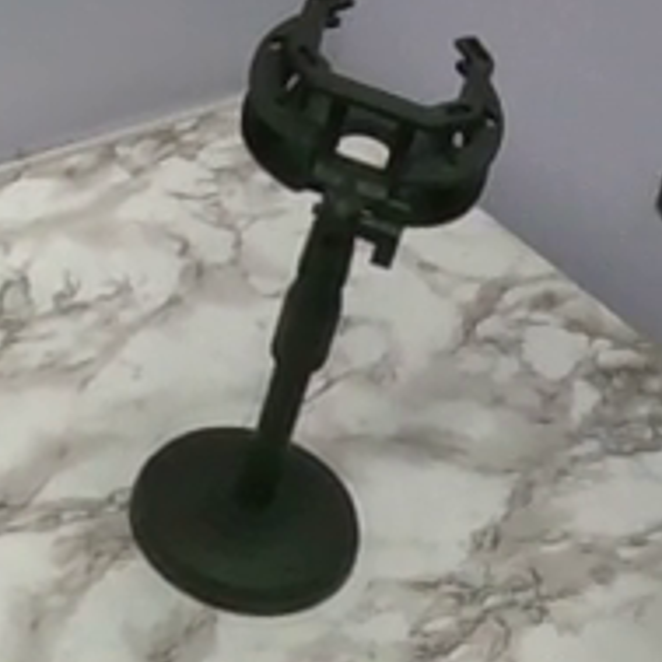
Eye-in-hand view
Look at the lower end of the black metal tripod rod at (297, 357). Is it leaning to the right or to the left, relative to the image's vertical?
Left
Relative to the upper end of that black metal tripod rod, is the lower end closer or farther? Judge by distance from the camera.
Farther
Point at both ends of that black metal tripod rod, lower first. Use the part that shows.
(251, 507) and (344, 203)
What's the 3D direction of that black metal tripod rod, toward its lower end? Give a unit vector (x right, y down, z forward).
[-0.25, 0.74, 0.63]
